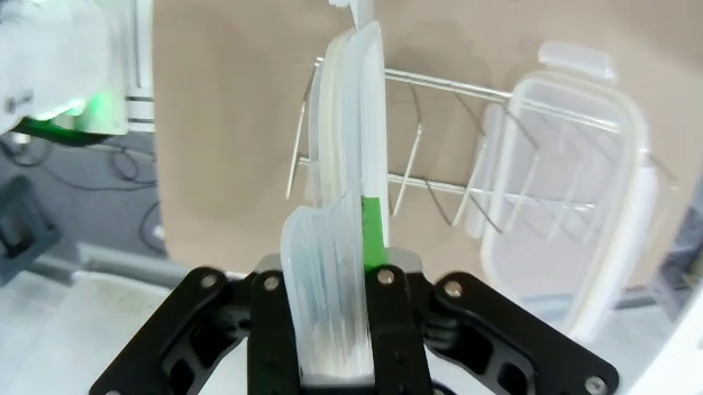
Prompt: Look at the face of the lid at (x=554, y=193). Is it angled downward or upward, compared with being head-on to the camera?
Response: Downward.

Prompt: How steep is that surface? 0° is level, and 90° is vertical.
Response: 0°.

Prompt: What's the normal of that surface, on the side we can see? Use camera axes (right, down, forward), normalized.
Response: [0.00, 0.50, -0.87]

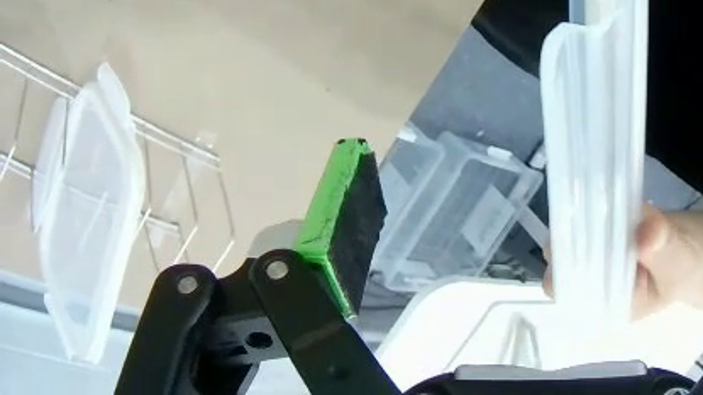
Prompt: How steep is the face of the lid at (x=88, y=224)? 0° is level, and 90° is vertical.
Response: 83°.

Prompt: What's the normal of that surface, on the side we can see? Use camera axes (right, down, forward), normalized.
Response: [-0.75, -0.13, -0.65]

